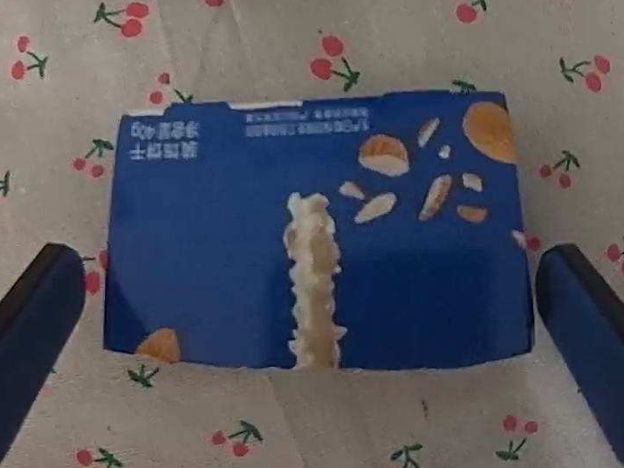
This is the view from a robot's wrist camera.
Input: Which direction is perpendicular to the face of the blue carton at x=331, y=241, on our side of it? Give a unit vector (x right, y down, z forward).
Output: x=-0.09, y=-0.16, z=-0.98
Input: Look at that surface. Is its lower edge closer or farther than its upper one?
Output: Closer.
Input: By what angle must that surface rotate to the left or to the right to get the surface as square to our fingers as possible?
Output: Turn it 8° right.
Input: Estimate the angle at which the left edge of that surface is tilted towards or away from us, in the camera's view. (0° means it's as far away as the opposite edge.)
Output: 3° away.
